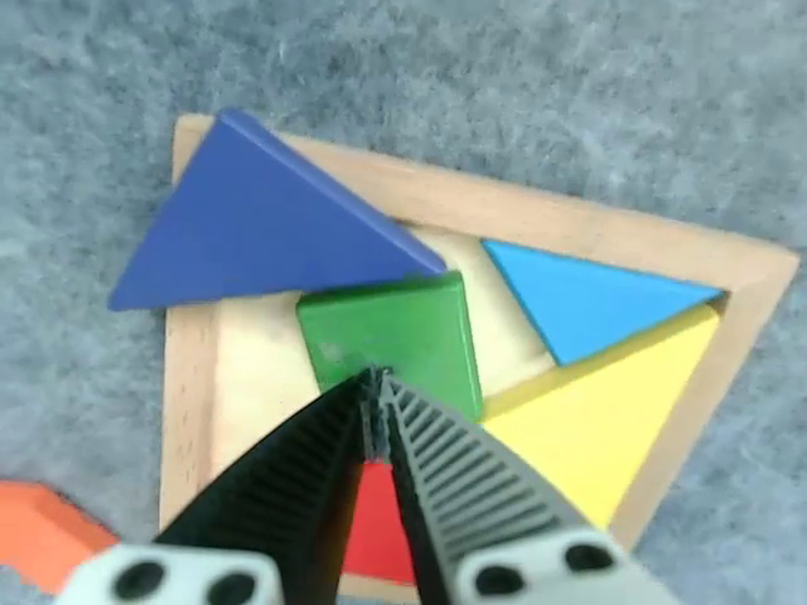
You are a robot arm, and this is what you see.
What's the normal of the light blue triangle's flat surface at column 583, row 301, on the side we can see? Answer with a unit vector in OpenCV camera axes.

[-0.04, 0.43, -0.90]

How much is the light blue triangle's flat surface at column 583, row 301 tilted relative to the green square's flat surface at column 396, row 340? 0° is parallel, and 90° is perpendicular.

1 deg

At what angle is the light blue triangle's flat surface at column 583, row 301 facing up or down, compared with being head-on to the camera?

26 deg down

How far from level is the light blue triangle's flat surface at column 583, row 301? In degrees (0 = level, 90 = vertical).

1 deg

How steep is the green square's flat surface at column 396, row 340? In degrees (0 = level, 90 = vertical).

1 deg

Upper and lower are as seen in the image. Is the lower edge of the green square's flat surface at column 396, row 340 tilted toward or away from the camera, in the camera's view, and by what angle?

30 deg away from the camera

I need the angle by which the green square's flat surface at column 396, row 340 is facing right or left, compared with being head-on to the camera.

3 deg left

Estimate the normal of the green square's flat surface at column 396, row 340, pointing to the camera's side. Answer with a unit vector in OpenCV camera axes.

[-0.03, 0.44, -0.90]

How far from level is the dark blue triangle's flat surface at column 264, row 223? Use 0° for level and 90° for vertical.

2 deg

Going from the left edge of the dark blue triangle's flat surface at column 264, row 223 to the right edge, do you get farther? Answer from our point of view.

No

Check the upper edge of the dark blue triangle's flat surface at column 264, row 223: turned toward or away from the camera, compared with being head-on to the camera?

Toward the camera

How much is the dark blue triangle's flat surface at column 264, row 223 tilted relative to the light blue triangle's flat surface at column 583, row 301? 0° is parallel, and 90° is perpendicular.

3 deg

